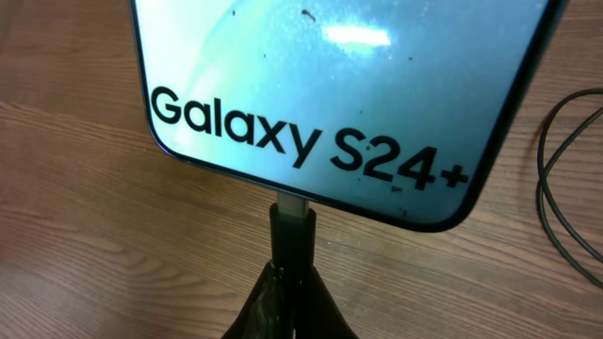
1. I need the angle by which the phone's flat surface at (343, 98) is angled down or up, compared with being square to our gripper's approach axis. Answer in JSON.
{"direction": "down", "degrees": 3}
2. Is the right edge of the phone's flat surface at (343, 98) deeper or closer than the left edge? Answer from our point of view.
Closer.
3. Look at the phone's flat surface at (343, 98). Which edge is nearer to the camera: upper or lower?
The upper edge.
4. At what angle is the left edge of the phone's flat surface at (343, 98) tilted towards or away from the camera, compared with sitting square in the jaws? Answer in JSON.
{"direction": "away", "degrees": 15}
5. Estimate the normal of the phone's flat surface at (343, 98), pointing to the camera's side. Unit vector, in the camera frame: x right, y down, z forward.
x=-0.27, y=0.44, z=-0.86
